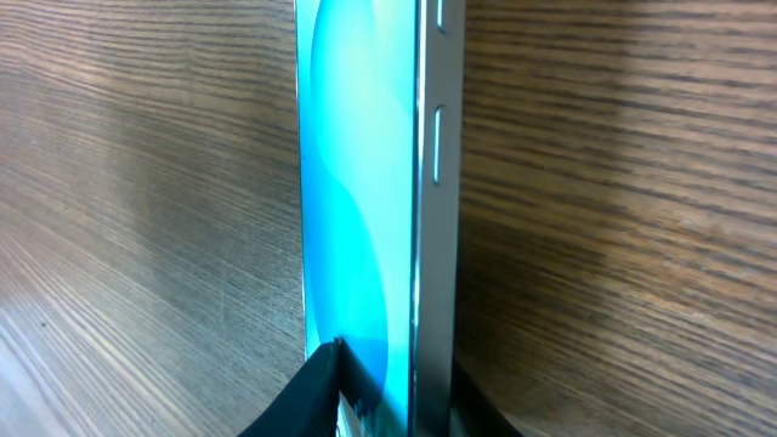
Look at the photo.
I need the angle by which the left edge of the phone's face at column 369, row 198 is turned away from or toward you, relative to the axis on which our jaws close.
52 degrees away from me.

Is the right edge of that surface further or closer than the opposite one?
Closer.

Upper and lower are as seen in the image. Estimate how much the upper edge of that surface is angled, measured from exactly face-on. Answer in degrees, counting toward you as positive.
5

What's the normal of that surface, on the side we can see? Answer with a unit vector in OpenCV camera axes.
(-0.79, 0.08, -0.61)

